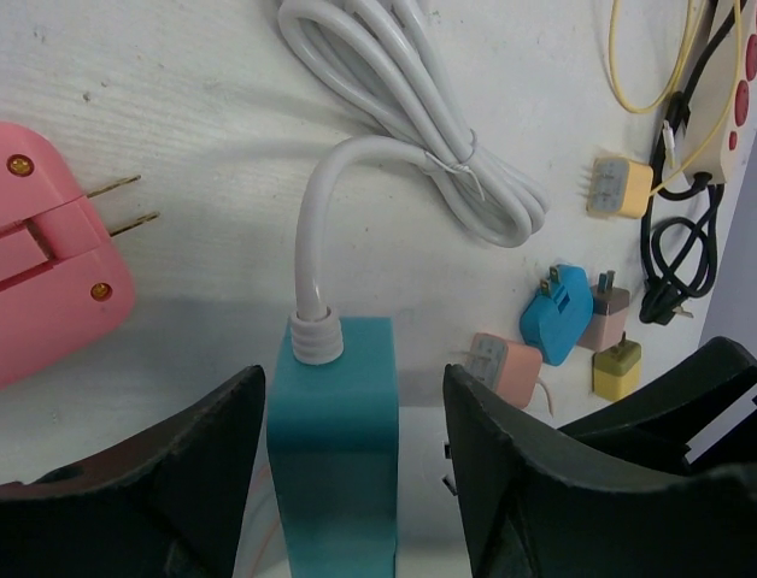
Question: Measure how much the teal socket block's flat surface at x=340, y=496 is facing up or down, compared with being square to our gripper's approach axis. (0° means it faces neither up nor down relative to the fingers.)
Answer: Up by 20 deg

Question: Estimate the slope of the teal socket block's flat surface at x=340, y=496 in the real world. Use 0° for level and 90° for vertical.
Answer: 39 deg

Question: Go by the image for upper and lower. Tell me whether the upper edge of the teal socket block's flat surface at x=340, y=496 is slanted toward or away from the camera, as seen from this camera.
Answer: Toward the camera

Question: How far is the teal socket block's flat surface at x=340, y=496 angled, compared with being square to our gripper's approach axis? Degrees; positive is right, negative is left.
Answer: 2

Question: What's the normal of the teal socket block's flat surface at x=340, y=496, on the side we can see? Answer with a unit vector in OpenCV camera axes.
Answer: (0.03, 0.47, -0.88)

